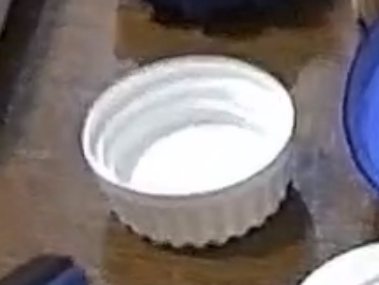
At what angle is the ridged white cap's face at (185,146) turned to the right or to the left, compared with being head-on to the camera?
left by 15°

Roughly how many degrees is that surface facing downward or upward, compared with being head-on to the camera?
up by 43°

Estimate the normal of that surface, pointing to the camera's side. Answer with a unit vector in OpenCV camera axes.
x=-0.19, y=-0.67, z=-0.72

